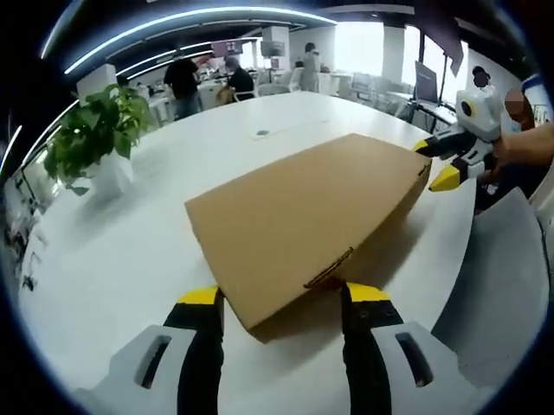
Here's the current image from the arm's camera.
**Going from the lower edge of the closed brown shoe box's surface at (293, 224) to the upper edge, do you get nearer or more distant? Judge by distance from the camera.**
More distant

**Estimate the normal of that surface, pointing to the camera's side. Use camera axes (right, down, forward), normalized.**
[-0.15, -0.76, -0.63]

